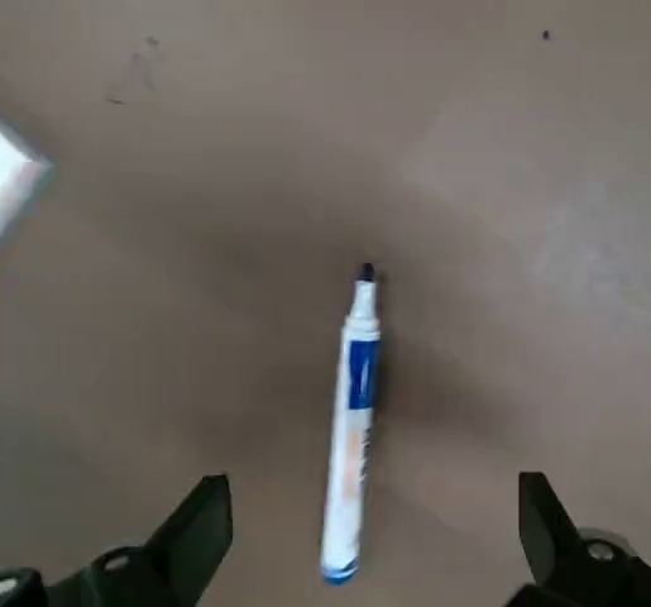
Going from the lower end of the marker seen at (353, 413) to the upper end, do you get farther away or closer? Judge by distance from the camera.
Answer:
Closer
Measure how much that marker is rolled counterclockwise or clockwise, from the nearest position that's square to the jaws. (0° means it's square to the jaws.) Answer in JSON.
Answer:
{"direction": "clockwise", "degrees": 6}
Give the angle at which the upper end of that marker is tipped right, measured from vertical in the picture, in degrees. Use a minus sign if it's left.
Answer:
5
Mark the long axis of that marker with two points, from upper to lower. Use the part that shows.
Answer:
(367, 263) and (337, 583)
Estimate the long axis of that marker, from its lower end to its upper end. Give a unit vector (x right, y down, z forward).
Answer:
x=0.08, y=-0.99, z=-0.14
